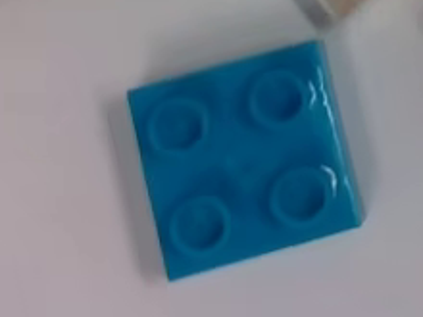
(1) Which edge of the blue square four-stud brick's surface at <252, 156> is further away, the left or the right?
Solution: the left edge
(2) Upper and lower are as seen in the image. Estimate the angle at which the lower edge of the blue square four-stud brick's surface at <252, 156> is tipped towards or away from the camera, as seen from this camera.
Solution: 3 degrees away from the camera
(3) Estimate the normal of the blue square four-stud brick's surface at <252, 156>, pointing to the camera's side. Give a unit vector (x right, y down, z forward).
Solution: [-0.19, 0.06, -0.98]
